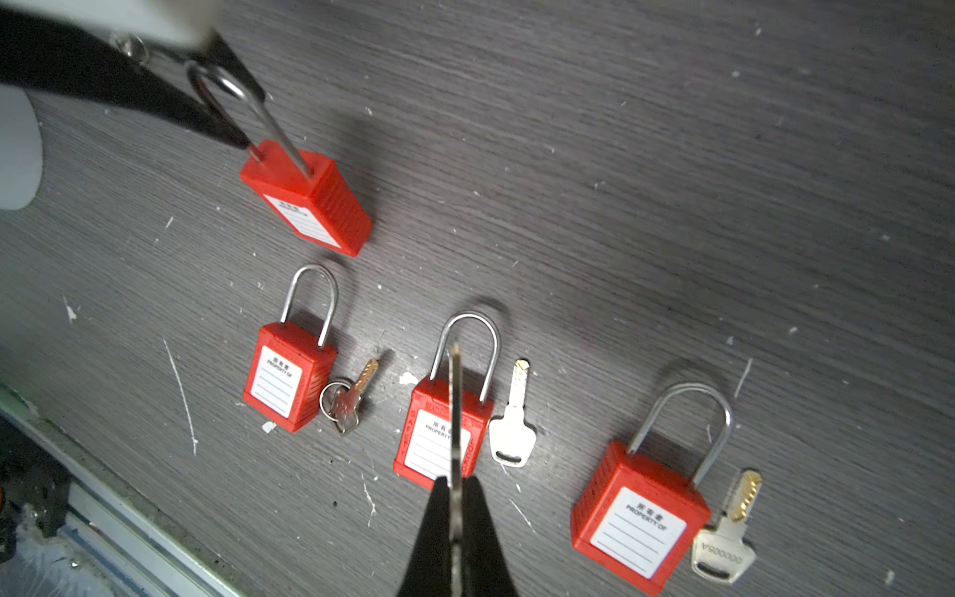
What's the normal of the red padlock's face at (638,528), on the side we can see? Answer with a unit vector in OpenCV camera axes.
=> (-0.22, 0.12, -0.97)
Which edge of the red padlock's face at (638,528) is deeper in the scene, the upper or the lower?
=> The lower edge.
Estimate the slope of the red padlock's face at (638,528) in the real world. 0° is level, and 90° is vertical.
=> 0°.
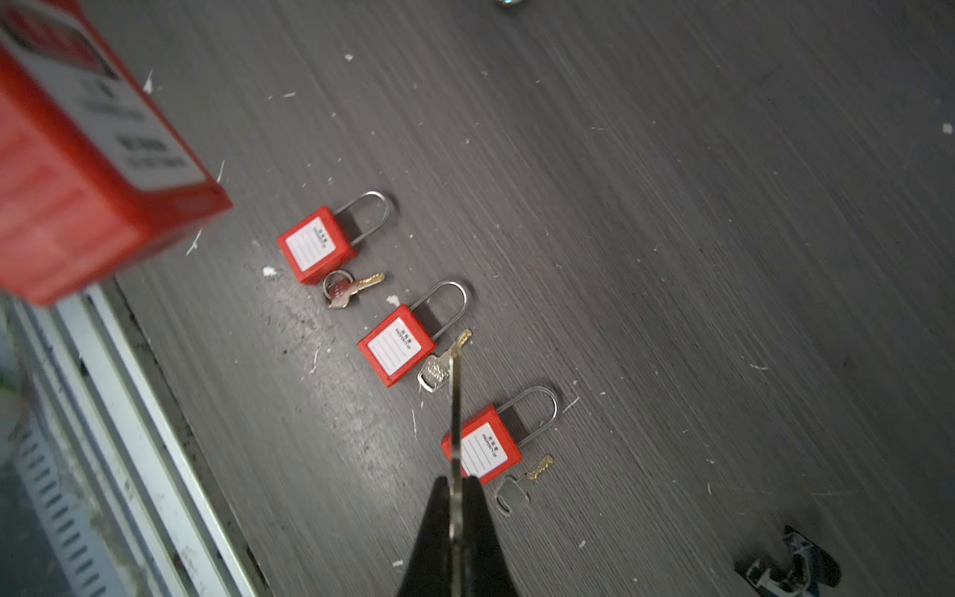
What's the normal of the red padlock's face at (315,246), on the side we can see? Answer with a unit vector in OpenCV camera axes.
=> (-0.01, -0.05, -1.00)
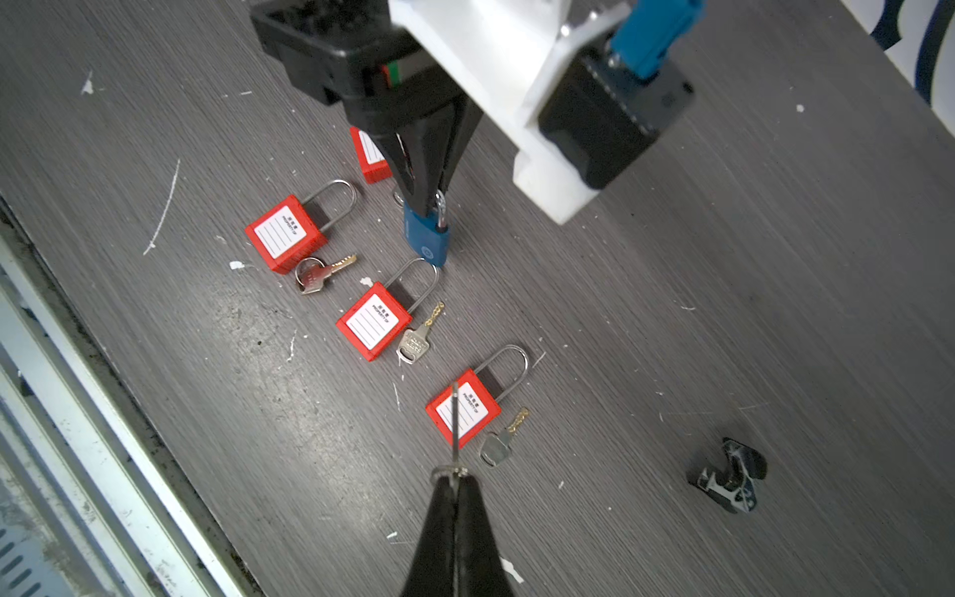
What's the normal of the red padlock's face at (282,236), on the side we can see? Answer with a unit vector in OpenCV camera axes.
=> (0.11, -0.10, -0.99)
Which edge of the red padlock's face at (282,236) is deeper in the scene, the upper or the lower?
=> The upper edge.
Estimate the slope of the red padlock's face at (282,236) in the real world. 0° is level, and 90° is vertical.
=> 1°.
